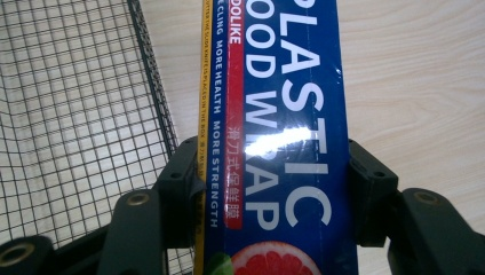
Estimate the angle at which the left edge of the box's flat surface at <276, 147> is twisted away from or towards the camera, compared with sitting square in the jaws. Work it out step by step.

Normal (right, down, forward): [0.12, -0.24, -0.96]
Line between the fingertips: [1.00, 0.00, 0.00]
Result: towards by 7°

